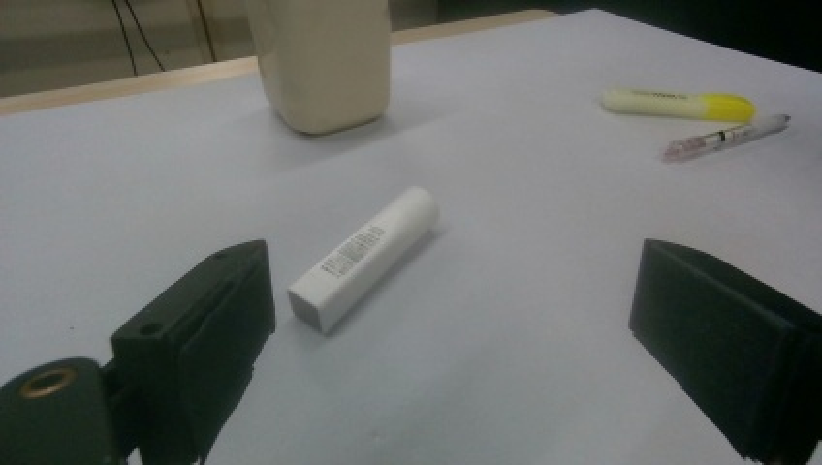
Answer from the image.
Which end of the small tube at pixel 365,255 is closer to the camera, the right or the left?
Left.

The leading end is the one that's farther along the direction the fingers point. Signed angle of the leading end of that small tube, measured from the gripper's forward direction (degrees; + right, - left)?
37

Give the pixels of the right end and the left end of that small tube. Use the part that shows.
430,195 and 298,318

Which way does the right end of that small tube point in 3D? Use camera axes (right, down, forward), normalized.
x=0.57, y=-0.56, z=0.60

